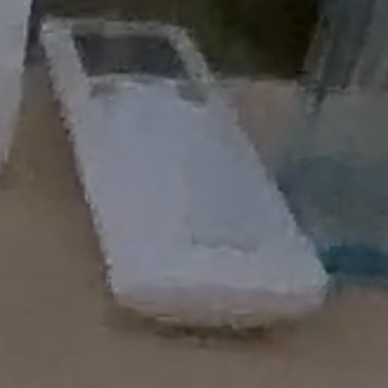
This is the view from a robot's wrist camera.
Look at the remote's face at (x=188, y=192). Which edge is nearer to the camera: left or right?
the left edge
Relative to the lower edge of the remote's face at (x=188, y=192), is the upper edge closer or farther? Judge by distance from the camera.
farther
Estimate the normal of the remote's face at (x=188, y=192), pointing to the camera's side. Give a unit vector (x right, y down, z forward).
x=0.14, y=-0.90, z=-0.40
